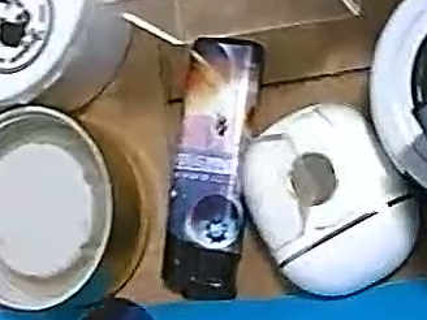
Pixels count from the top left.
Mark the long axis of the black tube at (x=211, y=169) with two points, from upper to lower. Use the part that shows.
(x=230, y=38) and (x=196, y=300)
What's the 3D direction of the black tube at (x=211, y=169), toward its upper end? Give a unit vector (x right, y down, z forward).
[0.14, -0.99, 0.10]
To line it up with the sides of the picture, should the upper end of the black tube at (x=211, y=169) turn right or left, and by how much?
turn it left by 7°
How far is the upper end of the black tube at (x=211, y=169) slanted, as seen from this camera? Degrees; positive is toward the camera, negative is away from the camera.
-5
